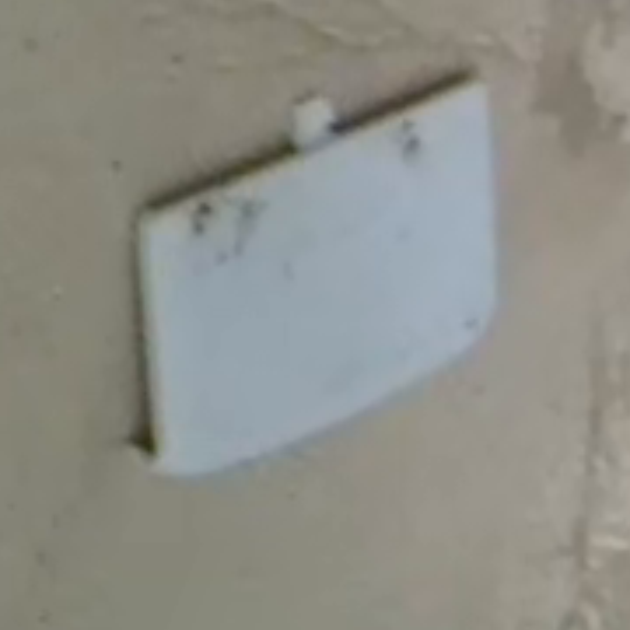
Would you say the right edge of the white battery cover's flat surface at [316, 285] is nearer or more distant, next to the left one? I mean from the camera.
More distant.
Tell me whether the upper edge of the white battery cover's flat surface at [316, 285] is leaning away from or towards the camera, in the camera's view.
Towards the camera.
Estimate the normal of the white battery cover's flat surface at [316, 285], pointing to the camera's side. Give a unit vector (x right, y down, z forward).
(0.70, 0.43, -0.58)
